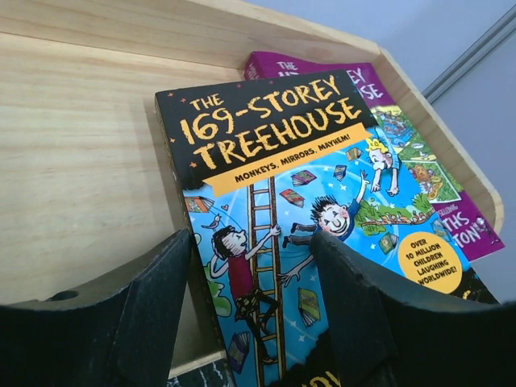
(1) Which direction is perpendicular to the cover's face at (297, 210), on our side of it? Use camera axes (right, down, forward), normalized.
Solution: x=0.21, y=-0.42, z=-0.88
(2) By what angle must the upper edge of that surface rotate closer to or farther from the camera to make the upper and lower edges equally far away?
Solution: turn it closer to the camera by 23 degrees
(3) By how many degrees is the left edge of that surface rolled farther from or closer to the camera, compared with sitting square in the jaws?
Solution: closer by 12 degrees
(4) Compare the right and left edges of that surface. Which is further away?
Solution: right
